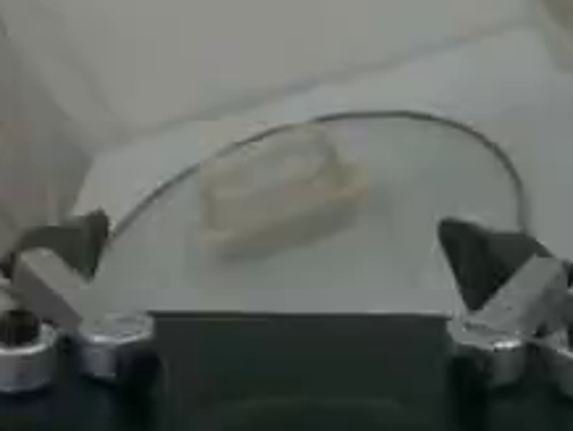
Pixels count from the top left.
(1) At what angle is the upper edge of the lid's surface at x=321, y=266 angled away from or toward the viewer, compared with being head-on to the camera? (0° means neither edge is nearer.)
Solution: away by 51°
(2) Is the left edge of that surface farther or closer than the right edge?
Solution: farther
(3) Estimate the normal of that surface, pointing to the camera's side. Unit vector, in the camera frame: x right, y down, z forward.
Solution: (-0.32, -0.78, -0.54)
